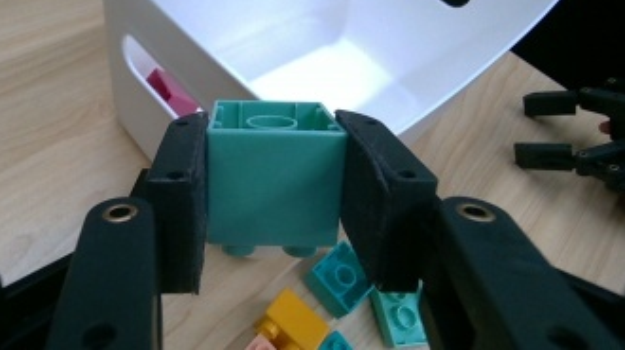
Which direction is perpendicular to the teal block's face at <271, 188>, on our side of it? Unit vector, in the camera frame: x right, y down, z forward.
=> [0.16, 0.35, -0.92]
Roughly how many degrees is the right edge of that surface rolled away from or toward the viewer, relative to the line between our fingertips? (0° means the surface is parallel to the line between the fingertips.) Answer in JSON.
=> {"direction": "toward", "degrees": 1}
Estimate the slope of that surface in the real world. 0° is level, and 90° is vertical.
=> 52 degrees
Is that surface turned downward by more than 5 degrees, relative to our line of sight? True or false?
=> true
